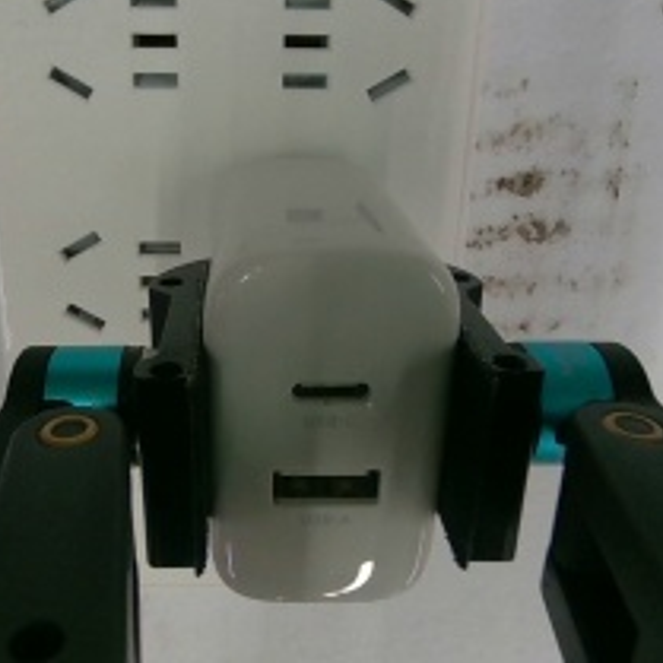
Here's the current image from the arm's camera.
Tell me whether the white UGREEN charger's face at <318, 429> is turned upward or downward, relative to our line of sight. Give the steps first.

Normal (right, down, forward): [0.15, 0.39, -0.91]
Result: downward

